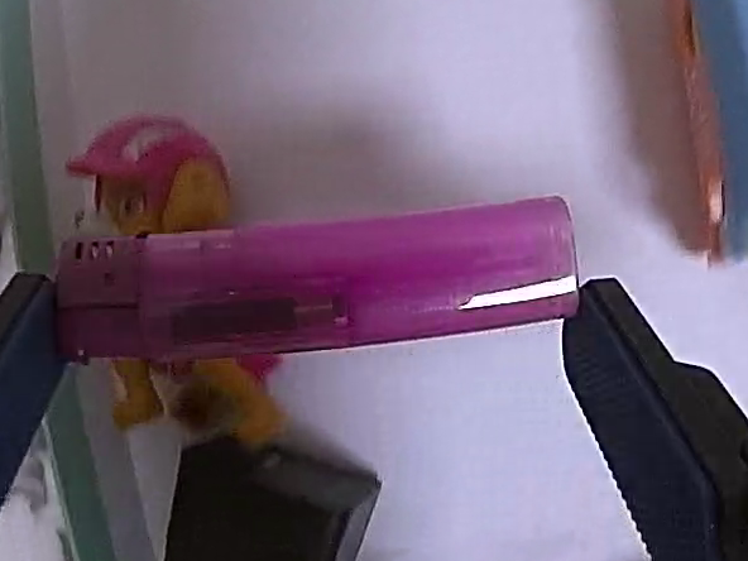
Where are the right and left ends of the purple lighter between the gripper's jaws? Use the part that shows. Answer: (577, 260) and (55, 301)
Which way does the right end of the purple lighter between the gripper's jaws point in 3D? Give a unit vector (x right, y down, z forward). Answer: (1.00, -0.09, 0.04)
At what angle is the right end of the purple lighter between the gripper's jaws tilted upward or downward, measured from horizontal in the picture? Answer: 5° upward.
